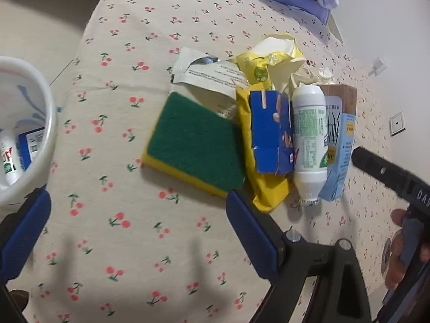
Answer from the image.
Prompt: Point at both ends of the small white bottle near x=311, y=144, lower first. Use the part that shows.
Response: x=308, y=204 and x=306, y=84

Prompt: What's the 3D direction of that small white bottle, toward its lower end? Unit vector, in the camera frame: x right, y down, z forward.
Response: x=0.01, y=1.00, z=0.08

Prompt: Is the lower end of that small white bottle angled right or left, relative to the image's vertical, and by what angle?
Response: 1° right

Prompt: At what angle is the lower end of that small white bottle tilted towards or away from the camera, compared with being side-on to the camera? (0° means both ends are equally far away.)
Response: 1° away

